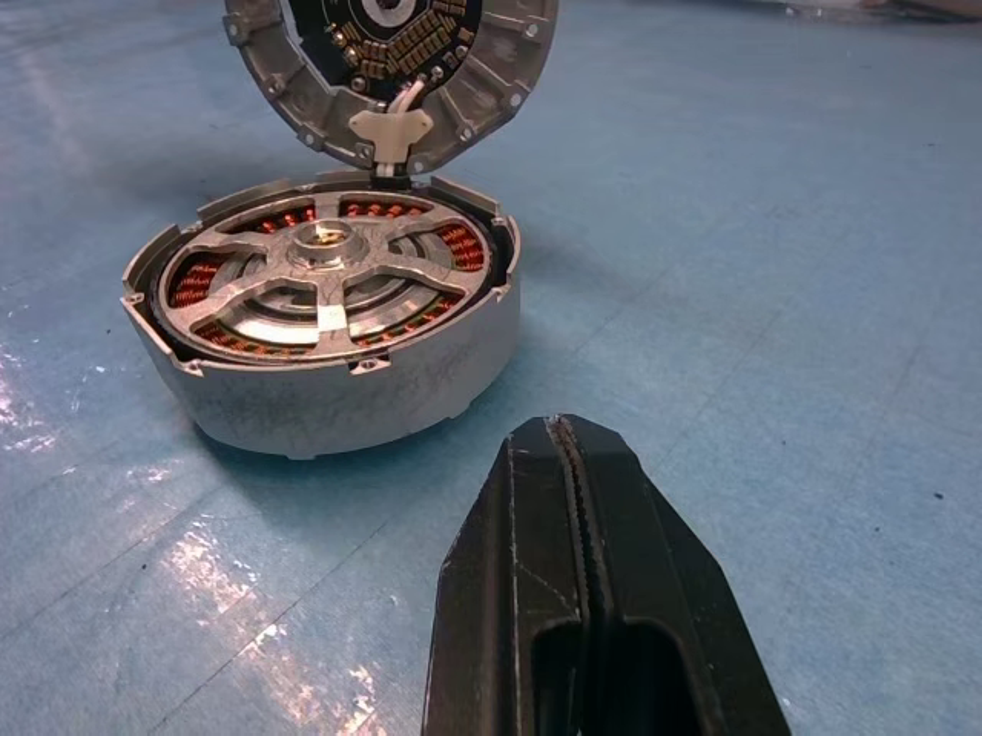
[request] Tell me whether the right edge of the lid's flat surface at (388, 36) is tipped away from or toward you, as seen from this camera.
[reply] toward
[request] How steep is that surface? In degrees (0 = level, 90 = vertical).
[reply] 56 degrees
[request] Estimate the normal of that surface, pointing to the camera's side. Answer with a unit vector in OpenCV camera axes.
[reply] x=-0.25, y=0.12, z=-0.96
